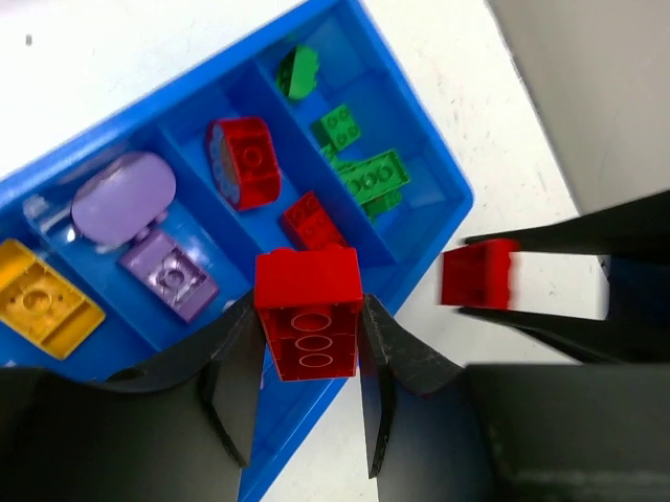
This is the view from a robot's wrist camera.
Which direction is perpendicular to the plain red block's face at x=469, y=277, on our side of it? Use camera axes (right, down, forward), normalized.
(-0.90, -0.05, -0.44)
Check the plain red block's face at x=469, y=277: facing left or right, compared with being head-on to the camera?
Left.
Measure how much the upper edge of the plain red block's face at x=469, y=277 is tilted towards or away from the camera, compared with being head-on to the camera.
1° away.
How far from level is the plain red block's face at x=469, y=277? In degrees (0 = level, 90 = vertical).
82°.
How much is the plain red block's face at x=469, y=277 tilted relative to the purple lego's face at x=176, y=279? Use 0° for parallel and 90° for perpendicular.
81°.
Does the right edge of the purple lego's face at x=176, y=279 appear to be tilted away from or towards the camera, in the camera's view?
Away.
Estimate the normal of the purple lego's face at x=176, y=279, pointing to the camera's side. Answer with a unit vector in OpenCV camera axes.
(0.58, -0.07, -0.81)
